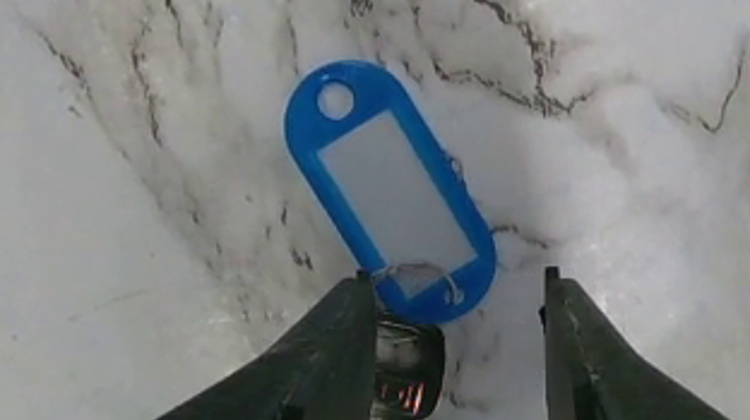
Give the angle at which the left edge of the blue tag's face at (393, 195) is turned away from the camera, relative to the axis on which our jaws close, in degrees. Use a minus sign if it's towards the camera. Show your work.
Normal (right, down, forward): x=-0.06, y=0.18, z=-0.98
Line between the fingertips: x=0.99, y=-0.01, z=-0.13
Result: -4

